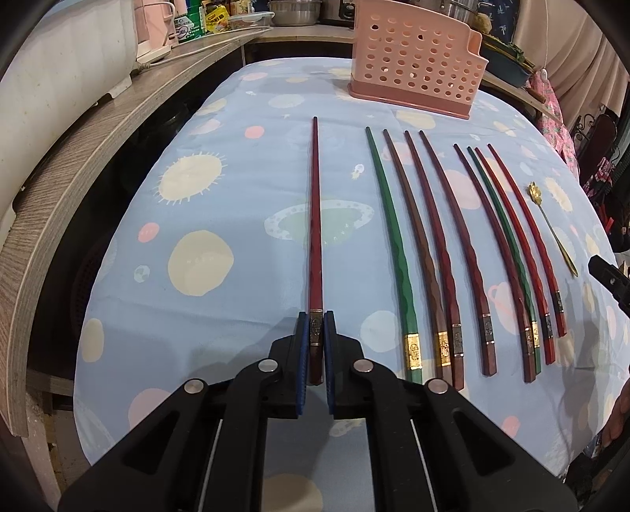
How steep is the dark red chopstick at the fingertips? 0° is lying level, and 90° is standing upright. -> 1 degree.
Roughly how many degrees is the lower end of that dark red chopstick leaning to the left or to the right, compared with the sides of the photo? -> 0 degrees.
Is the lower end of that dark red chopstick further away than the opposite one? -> No.
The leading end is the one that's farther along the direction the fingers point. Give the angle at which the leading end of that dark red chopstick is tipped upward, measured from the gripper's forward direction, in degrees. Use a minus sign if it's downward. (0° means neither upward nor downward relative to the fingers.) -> 44
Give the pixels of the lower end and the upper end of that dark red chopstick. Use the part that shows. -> (316, 384) and (314, 117)
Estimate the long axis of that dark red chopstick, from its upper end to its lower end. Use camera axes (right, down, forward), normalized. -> x=0.00, y=0.86, z=-0.51
